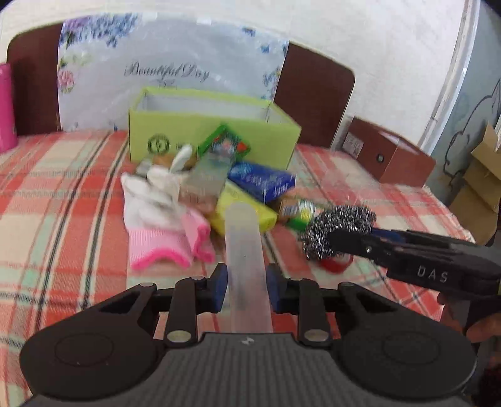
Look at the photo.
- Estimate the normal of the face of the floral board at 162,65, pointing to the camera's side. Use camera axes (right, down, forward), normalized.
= (0.29, 0.63, -0.72)
